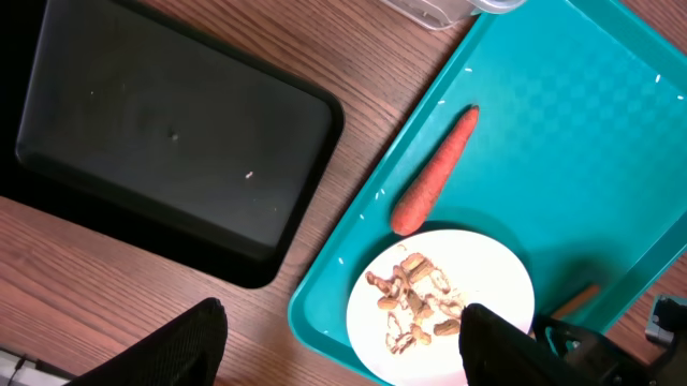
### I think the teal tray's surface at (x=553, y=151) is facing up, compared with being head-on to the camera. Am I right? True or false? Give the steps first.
Normal (right, down, forward): [0.02, 0.27, -0.96]
Result: false

